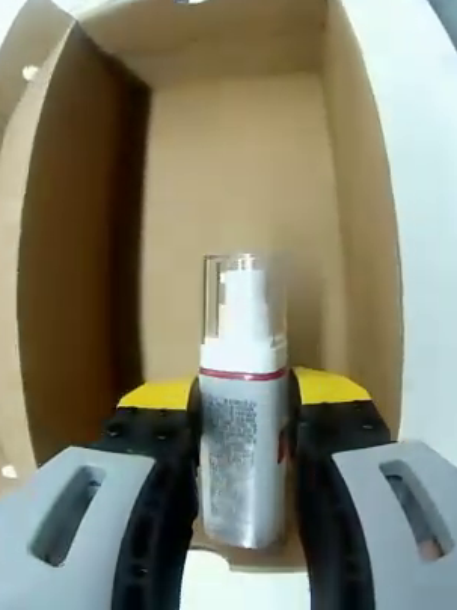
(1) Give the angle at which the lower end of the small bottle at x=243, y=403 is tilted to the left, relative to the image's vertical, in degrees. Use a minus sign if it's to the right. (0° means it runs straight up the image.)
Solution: 1
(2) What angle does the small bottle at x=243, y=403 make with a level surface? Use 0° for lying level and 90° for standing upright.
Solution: 6°
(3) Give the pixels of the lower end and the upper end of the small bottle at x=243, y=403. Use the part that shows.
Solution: x=240, y=547 and x=244, y=254
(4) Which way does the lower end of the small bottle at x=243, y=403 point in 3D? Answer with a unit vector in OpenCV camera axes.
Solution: (-0.01, 1.00, -0.07)
